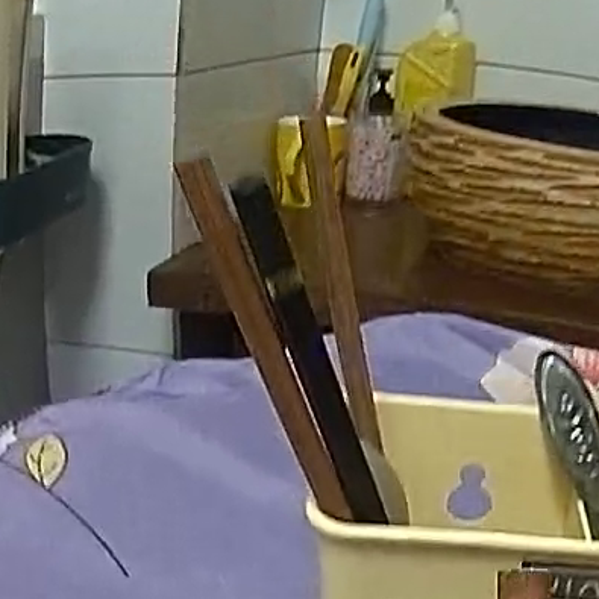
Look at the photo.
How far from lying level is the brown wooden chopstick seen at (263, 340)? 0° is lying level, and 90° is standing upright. 69 deg
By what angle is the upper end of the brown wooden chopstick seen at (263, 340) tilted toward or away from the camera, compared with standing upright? away by 1 deg
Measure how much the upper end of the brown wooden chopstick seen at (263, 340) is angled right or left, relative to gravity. left by 21 deg
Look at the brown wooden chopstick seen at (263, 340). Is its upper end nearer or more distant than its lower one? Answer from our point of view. nearer
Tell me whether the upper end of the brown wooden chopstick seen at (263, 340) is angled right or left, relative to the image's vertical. left
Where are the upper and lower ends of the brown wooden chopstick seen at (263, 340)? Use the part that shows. (191, 155) and (341, 524)
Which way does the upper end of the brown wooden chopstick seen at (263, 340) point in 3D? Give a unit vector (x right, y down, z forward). [-0.34, -0.88, -0.32]
